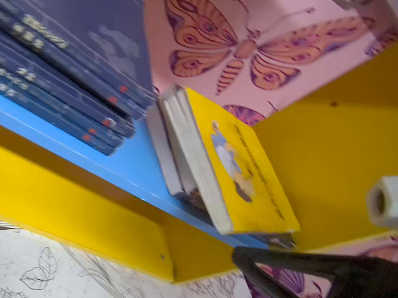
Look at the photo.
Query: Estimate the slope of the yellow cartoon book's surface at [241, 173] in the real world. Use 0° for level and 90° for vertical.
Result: 7°.
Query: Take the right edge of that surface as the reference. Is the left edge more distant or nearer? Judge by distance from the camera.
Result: Nearer.
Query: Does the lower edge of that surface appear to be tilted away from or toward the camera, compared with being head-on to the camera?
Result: Toward.
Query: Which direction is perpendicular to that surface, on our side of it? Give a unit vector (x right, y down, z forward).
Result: (0.85, -0.42, -0.31)
